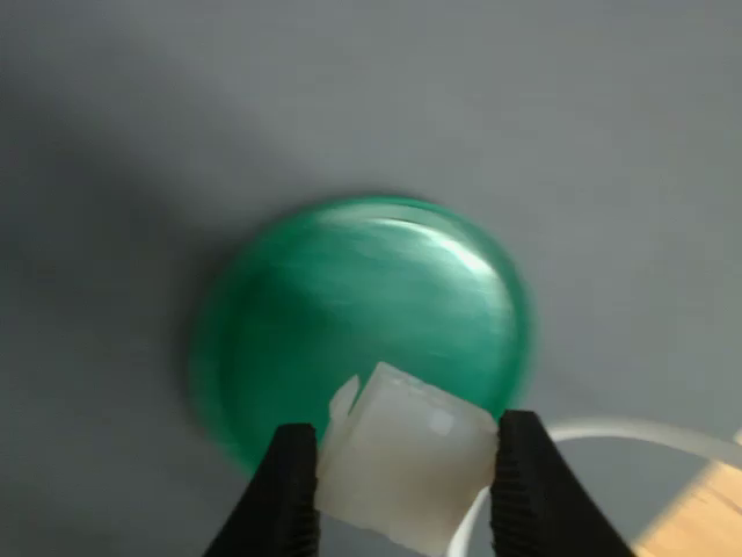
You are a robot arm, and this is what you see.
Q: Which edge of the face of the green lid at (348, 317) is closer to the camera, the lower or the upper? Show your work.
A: Normal (right, down, forward): (0.15, 0.29, -0.94)
Result: upper
